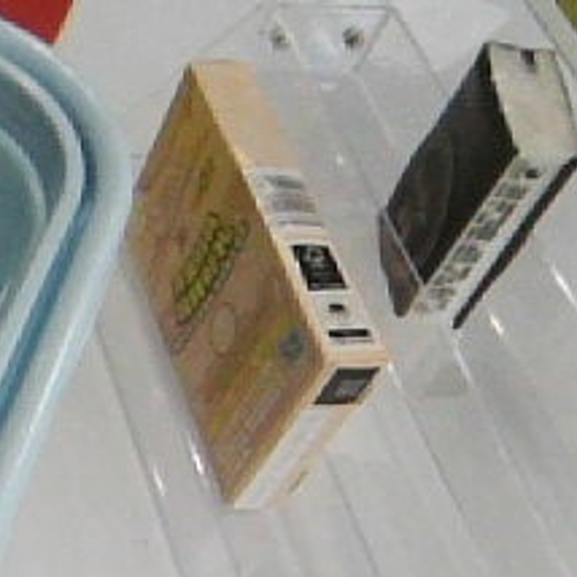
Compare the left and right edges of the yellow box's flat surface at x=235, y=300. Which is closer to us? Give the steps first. Normal (right, down, forward): [-0.85, -0.02, -0.53]
Result: the right edge
